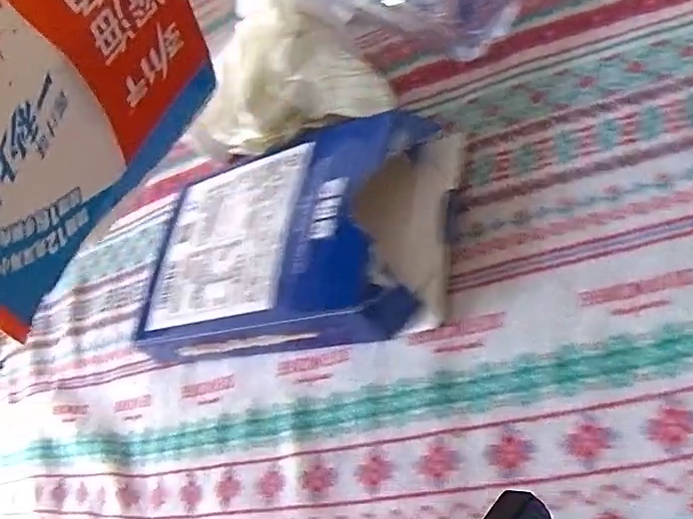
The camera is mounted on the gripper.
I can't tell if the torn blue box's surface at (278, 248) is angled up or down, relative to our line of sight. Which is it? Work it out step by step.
Normal (right, down, forward): [-0.62, -0.42, -0.67]
Result: Up.

